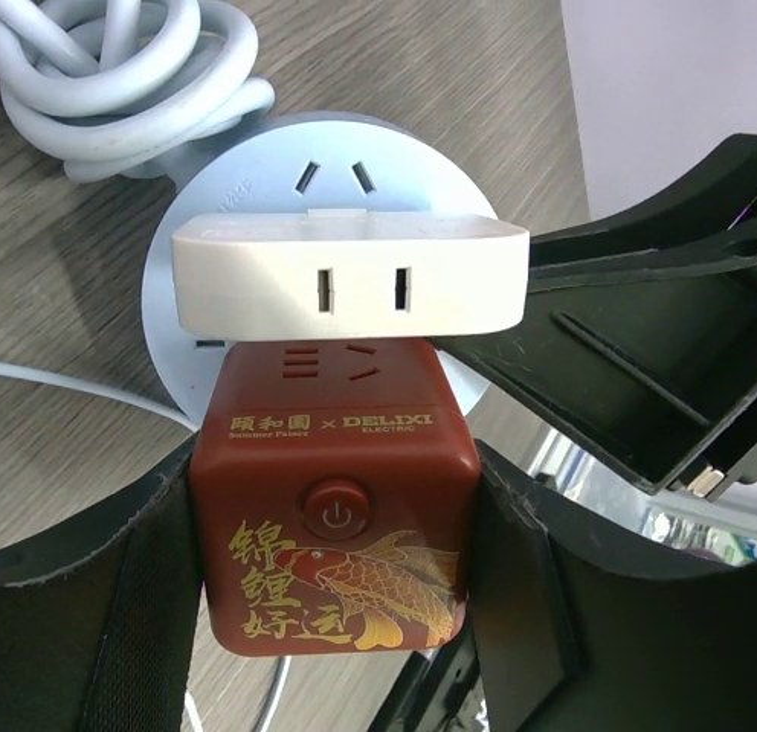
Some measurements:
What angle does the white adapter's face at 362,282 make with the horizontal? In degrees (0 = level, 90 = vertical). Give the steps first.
Normal (right, down, forward): x=0.15, y=0.38, z=-0.91
Up: x=0.78, y=0.16, z=-0.61
Result: 43 degrees
